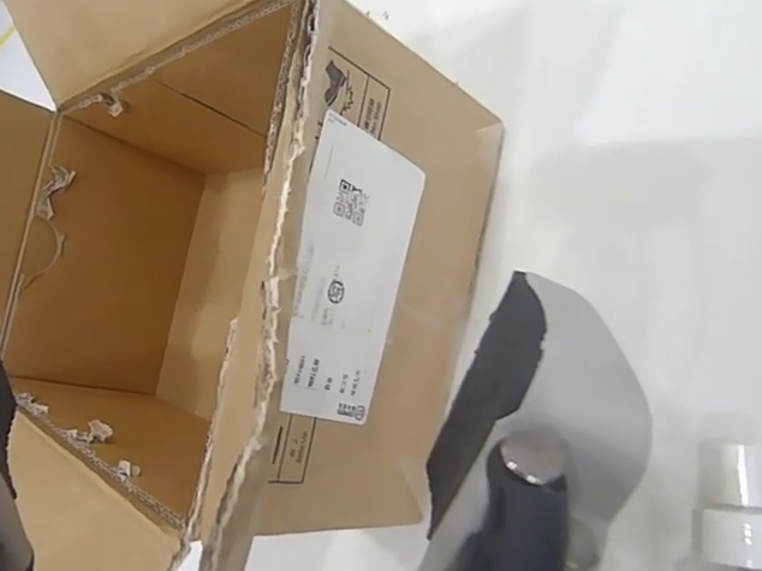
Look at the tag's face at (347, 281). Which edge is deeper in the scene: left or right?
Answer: the right edge
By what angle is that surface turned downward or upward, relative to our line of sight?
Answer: 8° downward
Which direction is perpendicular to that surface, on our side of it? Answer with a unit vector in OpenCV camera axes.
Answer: (0.78, 0.10, -0.62)
